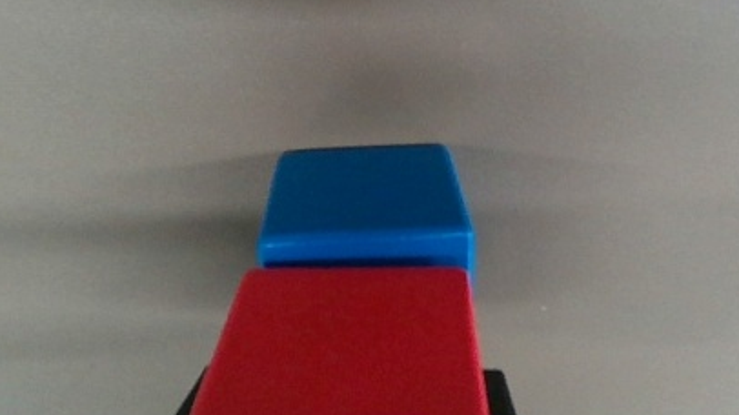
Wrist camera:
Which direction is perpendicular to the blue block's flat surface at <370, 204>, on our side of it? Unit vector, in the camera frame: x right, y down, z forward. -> [-0.04, -0.86, -0.50]
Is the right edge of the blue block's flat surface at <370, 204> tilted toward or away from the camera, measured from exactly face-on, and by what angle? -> 4 deg toward the camera
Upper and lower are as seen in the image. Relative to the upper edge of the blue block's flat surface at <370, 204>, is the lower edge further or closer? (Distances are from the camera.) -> closer
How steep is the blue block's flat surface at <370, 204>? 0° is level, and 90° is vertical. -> 88 deg
